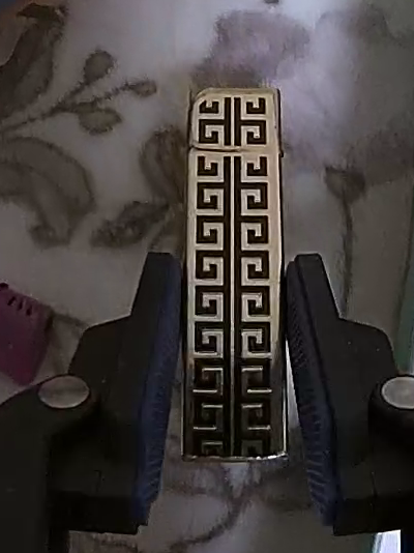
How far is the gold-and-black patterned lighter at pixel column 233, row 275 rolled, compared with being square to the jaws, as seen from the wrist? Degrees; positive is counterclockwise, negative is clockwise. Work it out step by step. Ends: upper column 233, row 88; lower column 232, row 461
Axis, lower to upper (right, down, forward): (0.02, -0.99, 0.16)
Fingers: (0.02, -0.50, 0.86)
Result: 0
